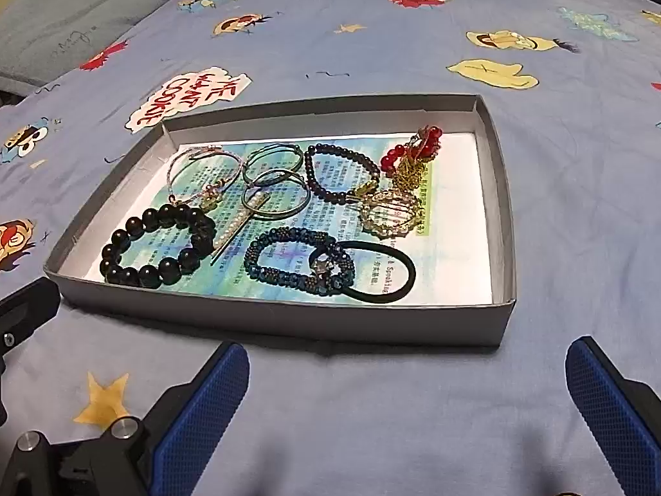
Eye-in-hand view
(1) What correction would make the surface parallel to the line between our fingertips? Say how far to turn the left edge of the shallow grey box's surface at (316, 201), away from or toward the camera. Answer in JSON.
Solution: {"turn": "toward", "degrees": 4}
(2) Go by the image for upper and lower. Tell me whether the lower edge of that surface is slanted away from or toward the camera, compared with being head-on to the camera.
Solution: Toward.
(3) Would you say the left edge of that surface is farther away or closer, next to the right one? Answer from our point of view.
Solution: Farther away.
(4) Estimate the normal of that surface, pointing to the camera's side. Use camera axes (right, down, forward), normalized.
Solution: x=-0.19, y=-0.67, z=-0.72
